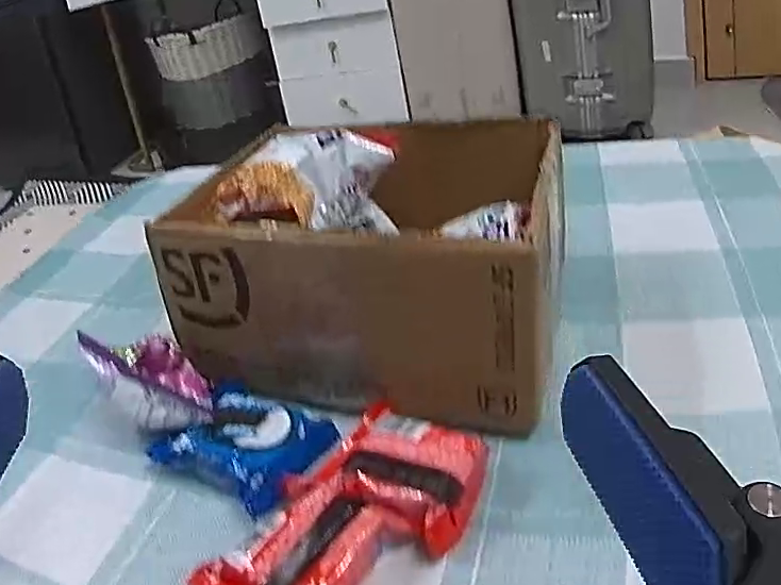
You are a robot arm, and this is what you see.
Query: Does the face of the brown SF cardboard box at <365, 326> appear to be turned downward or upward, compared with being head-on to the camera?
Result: Downward.
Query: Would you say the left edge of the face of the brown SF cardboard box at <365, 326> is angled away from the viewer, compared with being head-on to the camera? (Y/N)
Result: Y
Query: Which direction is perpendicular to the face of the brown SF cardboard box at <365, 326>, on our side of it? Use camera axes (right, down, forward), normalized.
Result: [-0.35, 0.52, -0.78]
